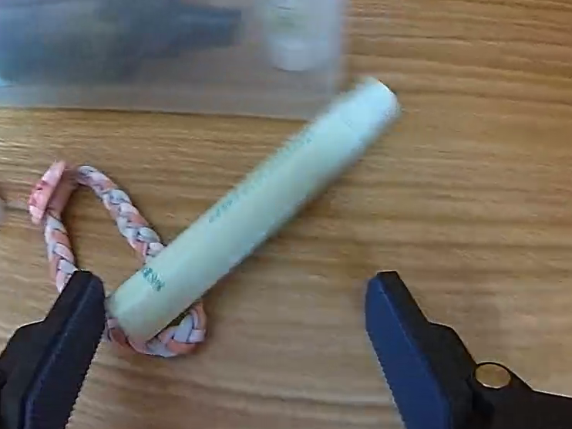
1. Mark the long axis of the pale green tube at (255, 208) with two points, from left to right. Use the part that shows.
(118, 324) and (389, 89)
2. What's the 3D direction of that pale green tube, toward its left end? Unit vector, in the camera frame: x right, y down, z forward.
[-0.71, 0.64, -0.31]
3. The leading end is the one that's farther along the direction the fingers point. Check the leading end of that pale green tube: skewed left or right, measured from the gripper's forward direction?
right
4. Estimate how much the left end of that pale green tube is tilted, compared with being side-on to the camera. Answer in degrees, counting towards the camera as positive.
18
